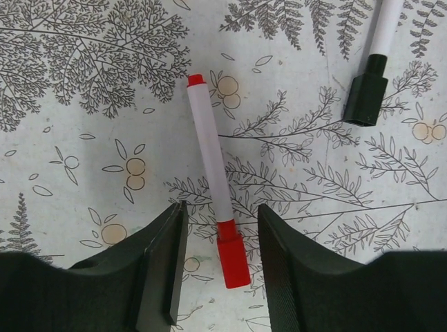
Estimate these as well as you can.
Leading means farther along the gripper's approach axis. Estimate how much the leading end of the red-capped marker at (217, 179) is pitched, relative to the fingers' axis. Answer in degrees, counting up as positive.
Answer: 45
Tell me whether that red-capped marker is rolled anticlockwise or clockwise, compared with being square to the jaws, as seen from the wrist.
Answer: anticlockwise
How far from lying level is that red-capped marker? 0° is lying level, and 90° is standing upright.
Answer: 1°
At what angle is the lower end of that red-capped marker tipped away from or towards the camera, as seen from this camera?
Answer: 8° away from the camera
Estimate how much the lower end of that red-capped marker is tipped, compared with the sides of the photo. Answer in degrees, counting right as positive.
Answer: 12
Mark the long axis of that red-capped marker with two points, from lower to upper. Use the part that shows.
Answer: (239, 286) and (194, 74)
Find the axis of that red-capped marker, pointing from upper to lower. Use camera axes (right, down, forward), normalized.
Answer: x=0.21, y=0.98, z=0.08
